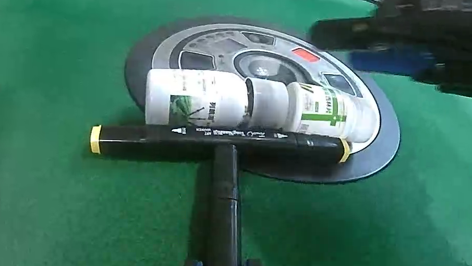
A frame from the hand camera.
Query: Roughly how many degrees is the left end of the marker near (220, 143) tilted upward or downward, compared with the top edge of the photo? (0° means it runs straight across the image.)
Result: 2° upward.
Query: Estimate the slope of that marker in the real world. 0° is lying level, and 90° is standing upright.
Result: 1°.
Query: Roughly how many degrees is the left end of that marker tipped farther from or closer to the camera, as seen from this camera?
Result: 13° closer to the camera.
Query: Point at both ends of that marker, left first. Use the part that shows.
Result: (90, 141) and (350, 150)
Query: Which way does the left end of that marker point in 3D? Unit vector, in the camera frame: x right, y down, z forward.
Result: x=-0.97, y=-0.04, z=-0.23
